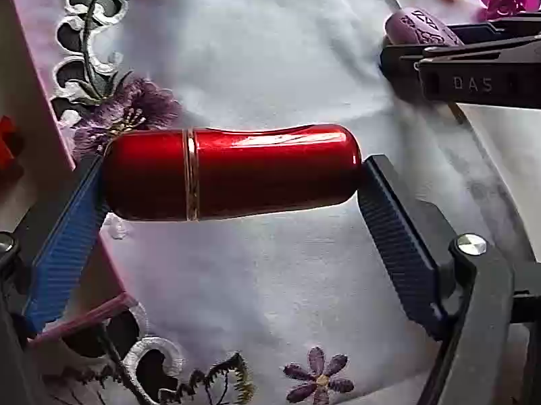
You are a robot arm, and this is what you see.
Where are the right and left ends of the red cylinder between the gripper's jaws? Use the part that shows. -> (361, 163) and (101, 177)
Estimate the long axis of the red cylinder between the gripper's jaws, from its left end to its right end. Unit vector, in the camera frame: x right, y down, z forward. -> [0.98, -0.08, 0.19]
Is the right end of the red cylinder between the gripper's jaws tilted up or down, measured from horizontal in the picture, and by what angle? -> up by 3 degrees
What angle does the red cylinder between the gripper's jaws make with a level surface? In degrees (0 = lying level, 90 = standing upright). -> 1 degree
